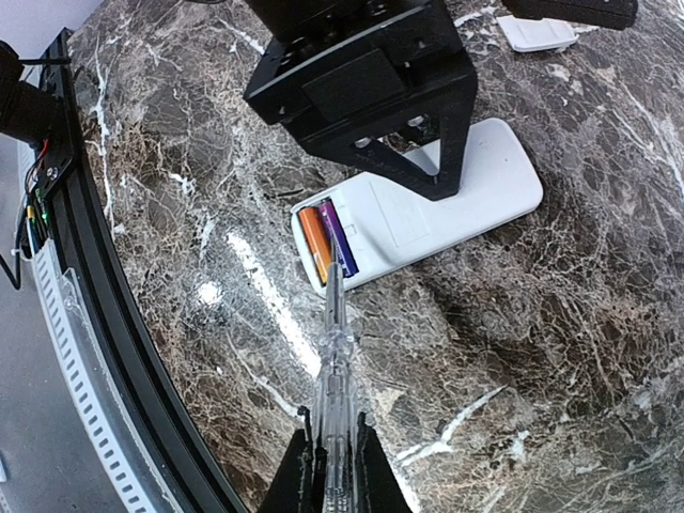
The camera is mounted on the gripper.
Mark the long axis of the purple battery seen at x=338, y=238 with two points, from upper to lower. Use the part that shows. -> x=322, y=201 and x=353, y=275
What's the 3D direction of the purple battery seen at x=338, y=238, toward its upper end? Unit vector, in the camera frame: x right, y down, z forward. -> x=-0.37, y=-0.89, z=0.26
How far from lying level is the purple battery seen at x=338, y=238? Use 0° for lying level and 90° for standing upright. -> 2 degrees
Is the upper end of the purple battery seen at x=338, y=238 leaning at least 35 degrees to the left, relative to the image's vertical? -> no
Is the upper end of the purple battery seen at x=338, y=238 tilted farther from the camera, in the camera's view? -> yes
